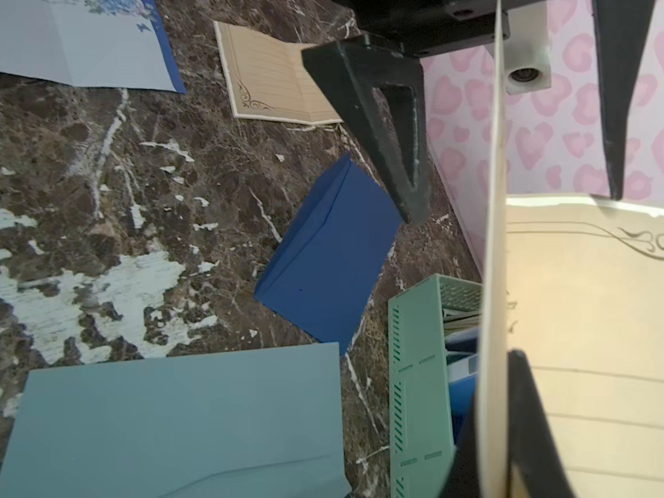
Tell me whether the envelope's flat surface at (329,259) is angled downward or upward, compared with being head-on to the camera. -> Up.
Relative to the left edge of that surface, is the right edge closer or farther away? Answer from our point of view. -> Farther away.
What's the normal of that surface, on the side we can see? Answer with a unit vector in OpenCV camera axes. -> [0.52, -0.36, -0.77]
